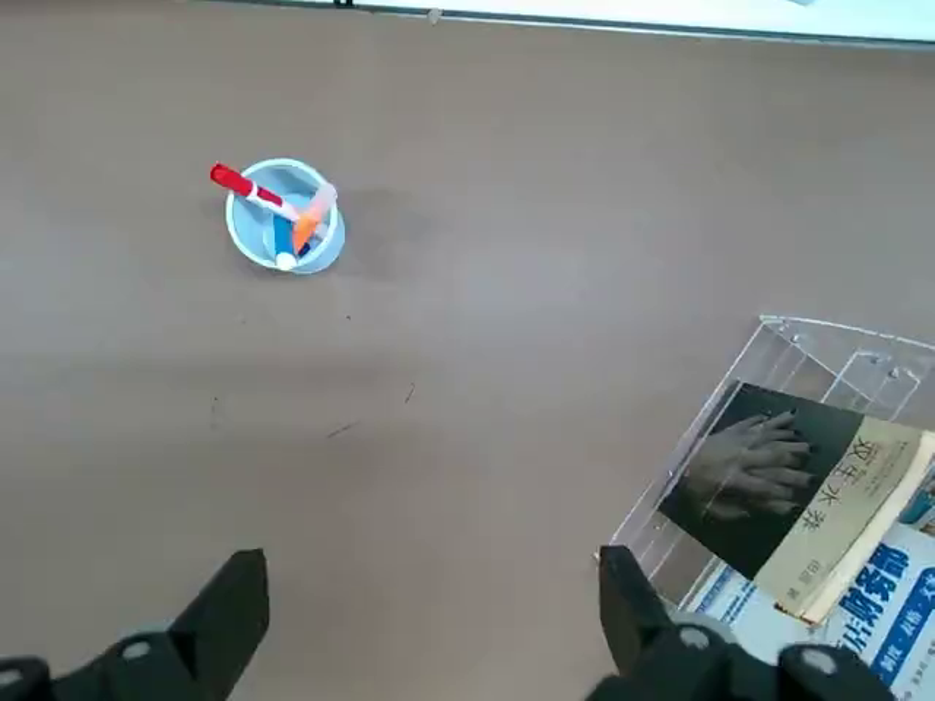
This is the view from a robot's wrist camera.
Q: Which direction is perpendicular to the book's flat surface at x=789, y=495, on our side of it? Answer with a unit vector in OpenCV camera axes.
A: [-0.80, -0.55, -0.22]
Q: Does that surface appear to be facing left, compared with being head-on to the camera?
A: Yes.
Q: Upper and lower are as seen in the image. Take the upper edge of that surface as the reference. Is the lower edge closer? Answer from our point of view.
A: Yes.
